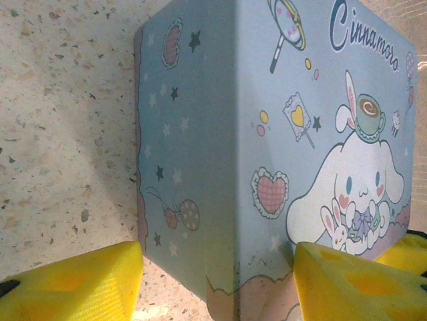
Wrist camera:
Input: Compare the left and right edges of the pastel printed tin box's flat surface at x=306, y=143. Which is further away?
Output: Right.
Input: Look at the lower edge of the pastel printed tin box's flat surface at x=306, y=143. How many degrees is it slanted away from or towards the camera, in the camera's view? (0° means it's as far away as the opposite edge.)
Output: Away by 2°.
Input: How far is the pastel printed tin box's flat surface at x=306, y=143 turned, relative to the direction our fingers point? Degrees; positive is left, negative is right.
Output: -41
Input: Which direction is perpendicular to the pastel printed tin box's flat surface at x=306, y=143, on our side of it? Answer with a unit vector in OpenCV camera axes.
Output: [0.62, 0.06, -0.79]
